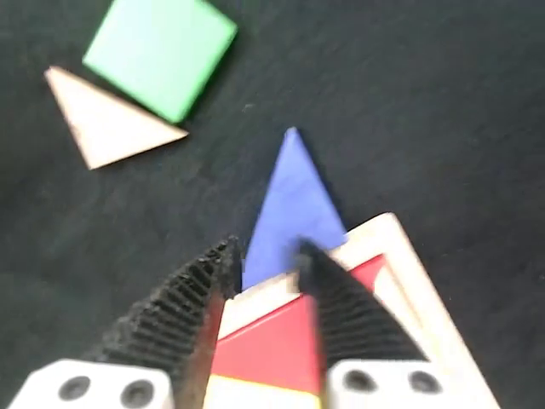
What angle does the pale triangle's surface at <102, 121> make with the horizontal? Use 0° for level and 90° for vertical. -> 4 deg
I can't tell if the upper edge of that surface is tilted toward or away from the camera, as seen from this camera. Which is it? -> toward
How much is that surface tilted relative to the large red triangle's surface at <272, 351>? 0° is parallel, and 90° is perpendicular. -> 3 deg
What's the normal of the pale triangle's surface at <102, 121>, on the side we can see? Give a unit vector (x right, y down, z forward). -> [-0.04, 0.36, -0.93]
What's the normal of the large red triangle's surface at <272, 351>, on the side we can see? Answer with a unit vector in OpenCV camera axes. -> [0.01, 0.37, -0.93]
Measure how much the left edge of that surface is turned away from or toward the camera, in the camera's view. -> 1 deg toward
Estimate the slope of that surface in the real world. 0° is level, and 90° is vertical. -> 1 deg
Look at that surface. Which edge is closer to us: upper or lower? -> upper
